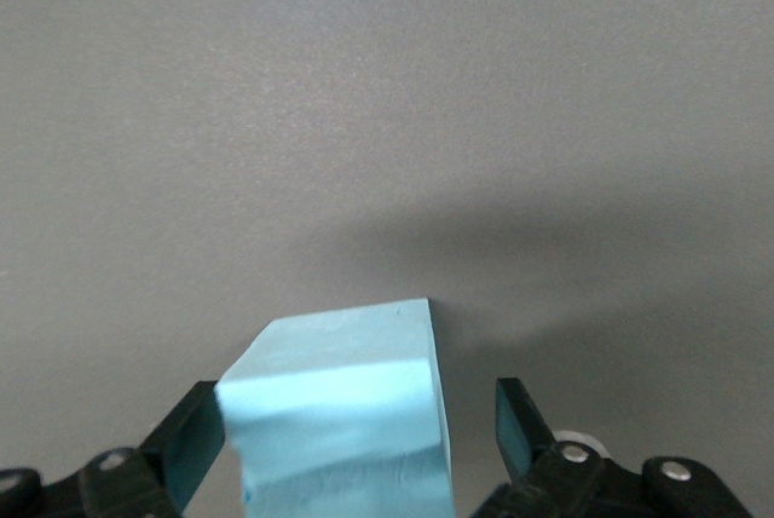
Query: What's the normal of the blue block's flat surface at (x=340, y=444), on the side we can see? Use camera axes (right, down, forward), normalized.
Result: [-0.09, 0.13, -0.99]
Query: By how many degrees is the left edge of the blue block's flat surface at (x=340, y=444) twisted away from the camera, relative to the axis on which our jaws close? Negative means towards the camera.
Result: 4
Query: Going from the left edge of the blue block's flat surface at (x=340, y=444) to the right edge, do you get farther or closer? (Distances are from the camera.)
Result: closer
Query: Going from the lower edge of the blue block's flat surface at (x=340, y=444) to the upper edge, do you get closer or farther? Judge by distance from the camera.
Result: closer
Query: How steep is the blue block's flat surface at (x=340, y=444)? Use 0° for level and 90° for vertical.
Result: 2 degrees
